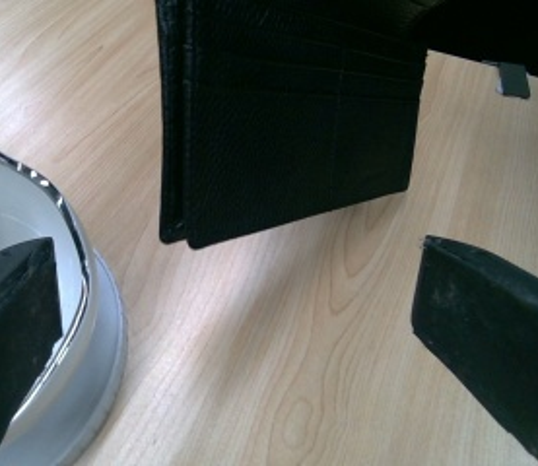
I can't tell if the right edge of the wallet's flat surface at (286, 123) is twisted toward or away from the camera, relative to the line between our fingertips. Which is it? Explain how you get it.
Normal (right, down, forward): (0.79, 0.22, -0.58)
Line between the fingertips: (0.98, 0.00, 0.18)
Result: Away
